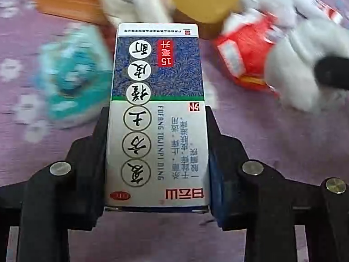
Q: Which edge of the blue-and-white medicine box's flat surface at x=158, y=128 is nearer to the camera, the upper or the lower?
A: Lower
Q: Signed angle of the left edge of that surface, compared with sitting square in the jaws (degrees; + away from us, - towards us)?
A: 0
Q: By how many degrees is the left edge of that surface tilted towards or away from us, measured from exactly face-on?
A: 1 deg towards
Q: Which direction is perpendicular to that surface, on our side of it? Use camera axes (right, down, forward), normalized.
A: (0.06, -0.28, -0.96)
